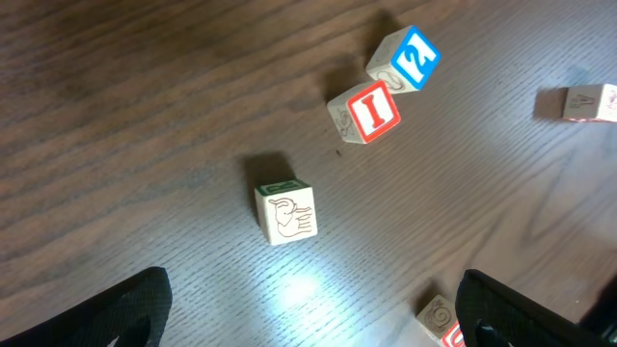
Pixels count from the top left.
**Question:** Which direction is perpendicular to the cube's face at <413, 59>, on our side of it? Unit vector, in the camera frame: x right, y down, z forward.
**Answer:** (0.36, 0.15, -0.92)

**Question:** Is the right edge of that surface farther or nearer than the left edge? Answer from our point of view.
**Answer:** Farther.

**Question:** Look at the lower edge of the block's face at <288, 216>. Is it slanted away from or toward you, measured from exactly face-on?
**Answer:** Away.

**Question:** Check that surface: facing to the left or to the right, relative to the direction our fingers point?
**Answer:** Right.

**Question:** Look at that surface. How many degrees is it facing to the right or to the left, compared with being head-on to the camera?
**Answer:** 17° right.

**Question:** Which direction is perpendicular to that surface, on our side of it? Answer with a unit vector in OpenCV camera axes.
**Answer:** (0.34, 0.15, -0.93)

